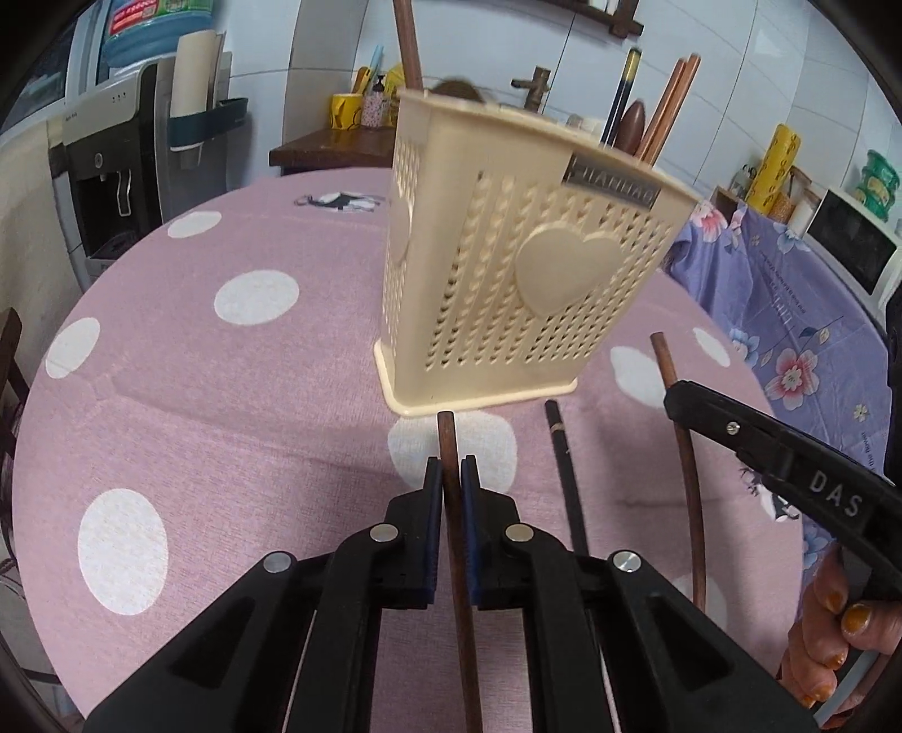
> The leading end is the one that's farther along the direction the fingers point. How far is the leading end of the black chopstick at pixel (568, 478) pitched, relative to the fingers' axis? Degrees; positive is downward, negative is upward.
-34
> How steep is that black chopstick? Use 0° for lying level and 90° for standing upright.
1°
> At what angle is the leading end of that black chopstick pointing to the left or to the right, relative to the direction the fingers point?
left by 1°
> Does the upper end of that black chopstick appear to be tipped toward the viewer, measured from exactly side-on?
no
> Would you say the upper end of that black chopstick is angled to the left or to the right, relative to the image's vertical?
left
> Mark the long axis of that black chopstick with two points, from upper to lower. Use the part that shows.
(550, 399) and (581, 556)
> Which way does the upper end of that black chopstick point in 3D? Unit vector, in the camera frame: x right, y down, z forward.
[-0.02, -0.74, 0.67]
